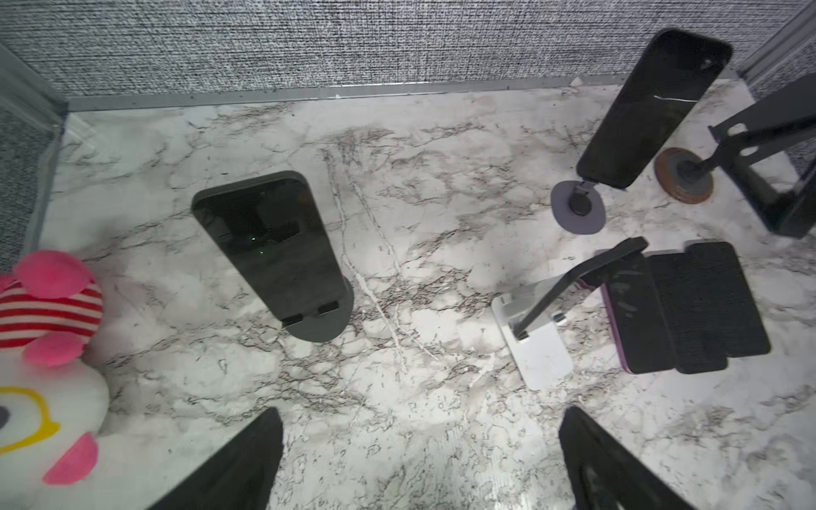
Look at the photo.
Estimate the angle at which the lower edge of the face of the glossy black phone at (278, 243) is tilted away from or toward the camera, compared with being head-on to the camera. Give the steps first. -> Normal (right, down, forward): (0.32, 0.72, -0.61)
Result: 44° away.
